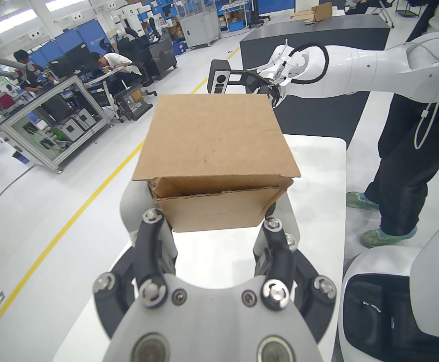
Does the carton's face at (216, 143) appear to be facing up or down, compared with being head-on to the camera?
Up.
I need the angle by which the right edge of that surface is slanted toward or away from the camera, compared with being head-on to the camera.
2 degrees away from the camera.
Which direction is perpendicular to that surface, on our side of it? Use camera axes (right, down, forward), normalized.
[0.04, -0.56, -0.83]
